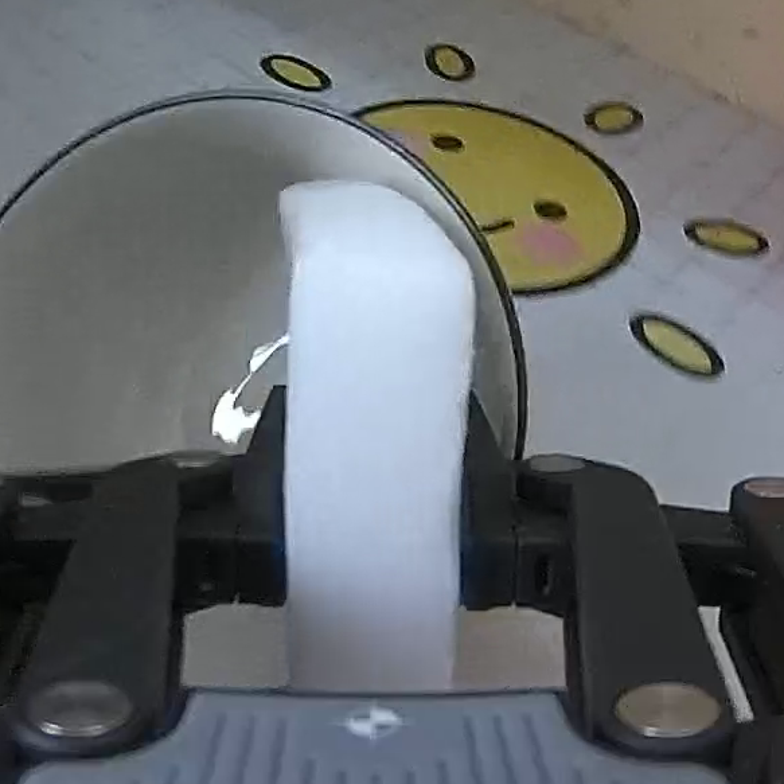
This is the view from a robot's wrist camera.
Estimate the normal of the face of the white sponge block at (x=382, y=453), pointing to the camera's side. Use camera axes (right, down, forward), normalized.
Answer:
(0.06, 0.12, -0.99)
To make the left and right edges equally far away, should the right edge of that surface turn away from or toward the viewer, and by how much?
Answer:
Turn it 3 degrees toward the viewer.
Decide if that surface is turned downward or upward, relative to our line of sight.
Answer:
Downward.
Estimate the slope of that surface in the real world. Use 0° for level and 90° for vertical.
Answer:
51 degrees.
